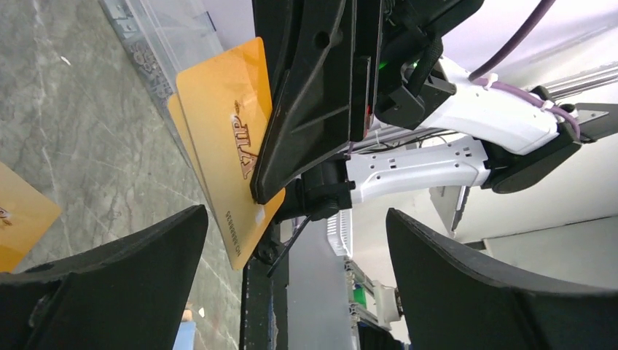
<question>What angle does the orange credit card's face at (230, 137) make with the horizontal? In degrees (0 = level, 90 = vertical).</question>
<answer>22 degrees</answer>
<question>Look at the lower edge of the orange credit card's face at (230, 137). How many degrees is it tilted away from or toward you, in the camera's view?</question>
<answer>8 degrees away from me</answer>
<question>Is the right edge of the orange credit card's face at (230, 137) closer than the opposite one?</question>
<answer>no</answer>
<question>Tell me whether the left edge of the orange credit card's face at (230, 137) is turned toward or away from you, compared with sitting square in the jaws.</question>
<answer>toward me</answer>
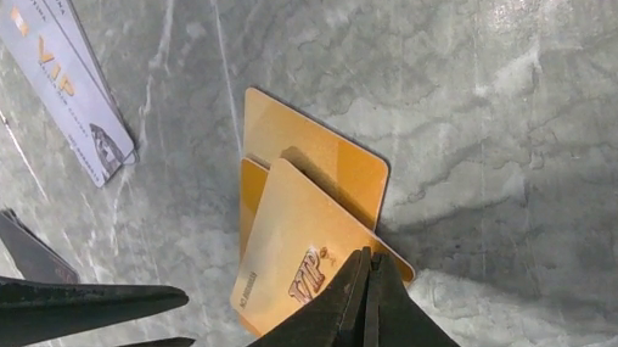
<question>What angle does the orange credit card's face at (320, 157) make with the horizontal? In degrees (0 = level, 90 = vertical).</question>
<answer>1 degree</answer>
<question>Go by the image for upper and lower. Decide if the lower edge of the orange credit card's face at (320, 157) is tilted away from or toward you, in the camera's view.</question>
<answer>away from me</answer>
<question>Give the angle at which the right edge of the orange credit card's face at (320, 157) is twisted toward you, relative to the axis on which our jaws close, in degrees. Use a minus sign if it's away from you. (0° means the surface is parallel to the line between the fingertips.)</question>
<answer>34</answer>
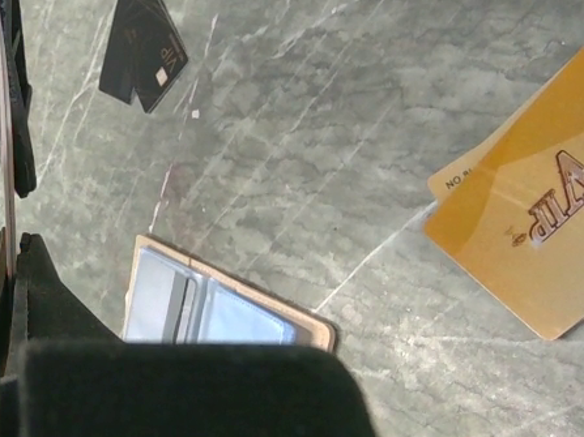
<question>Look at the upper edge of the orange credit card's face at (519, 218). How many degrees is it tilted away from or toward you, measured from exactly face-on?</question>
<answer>2 degrees away from me</answer>
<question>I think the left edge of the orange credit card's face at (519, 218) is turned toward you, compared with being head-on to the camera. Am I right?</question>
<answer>no</answer>
